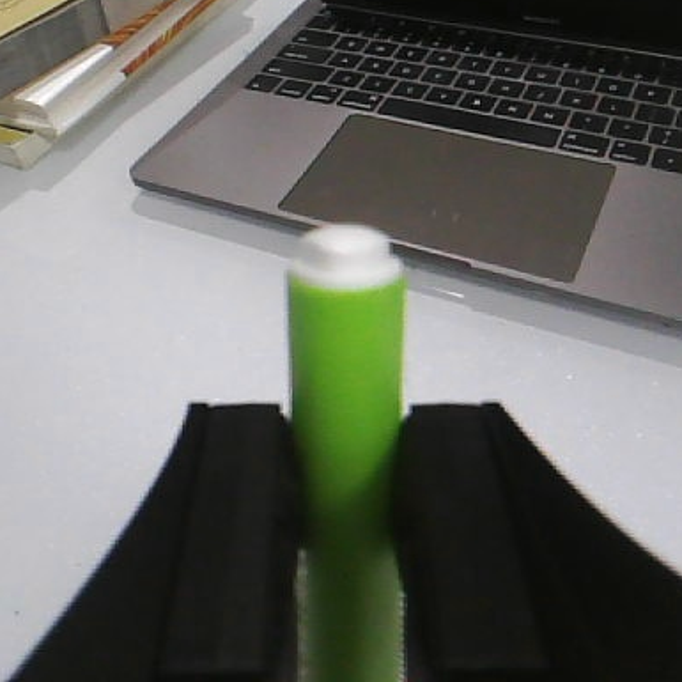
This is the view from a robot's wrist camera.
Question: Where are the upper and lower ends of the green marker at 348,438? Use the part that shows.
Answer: 345,225 and 352,681

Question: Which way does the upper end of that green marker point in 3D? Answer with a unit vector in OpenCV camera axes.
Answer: [-0.02, -0.90, -0.45]

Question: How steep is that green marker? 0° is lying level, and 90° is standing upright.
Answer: 67 deg.

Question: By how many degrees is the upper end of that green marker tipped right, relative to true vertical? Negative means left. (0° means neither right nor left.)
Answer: 5

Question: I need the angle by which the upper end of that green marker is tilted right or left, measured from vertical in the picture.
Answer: 1 deg left.

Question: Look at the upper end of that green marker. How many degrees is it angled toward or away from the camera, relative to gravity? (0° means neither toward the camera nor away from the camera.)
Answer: 23 deg away.

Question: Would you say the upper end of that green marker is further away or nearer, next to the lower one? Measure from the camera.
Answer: Nearer.

